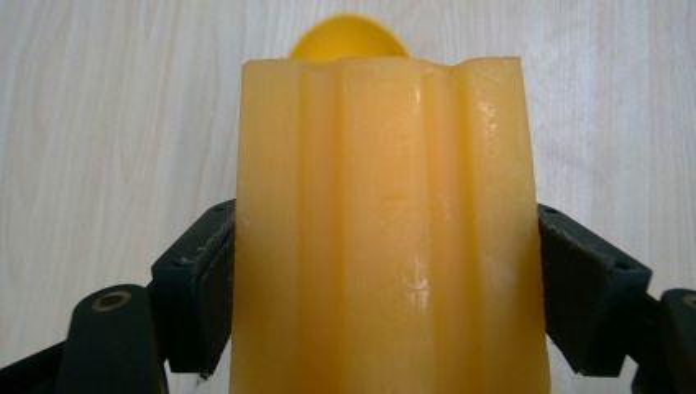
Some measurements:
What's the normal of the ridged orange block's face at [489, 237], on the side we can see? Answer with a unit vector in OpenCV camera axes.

x=-0.01, y=-0.11, z=-0.99

